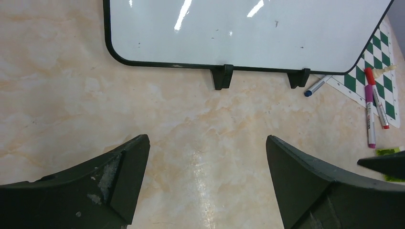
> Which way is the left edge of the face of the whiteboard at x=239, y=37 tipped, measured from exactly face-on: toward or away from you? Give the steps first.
Normal (right, down, forward): x=0.38, y=0.52, z=-0.77
Result: Toward me.
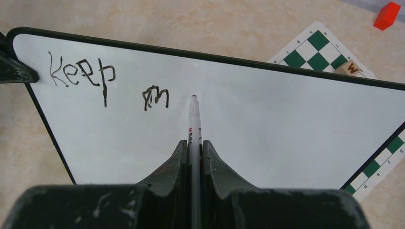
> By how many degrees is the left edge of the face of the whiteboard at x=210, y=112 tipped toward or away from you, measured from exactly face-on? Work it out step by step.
Normal (right, down, forward): x=-0.08, y=0.60, z=-0.79
Result: 3° away from me.
